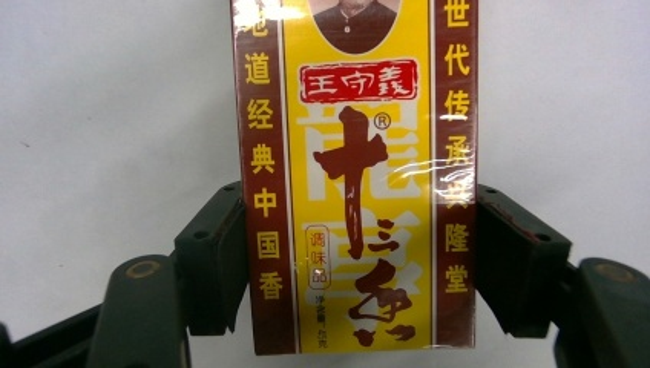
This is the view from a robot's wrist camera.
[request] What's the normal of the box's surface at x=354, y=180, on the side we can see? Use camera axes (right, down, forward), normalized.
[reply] [-0.03, 0.10, -0.99]
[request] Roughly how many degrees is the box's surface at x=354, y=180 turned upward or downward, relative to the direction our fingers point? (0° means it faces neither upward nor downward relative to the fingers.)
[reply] 12° upward
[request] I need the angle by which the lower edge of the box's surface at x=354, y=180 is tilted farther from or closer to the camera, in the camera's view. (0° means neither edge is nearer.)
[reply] 5° farther from the camera
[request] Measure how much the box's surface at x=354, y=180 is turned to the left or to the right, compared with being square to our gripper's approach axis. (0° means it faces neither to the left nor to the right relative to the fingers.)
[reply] 2° to the left
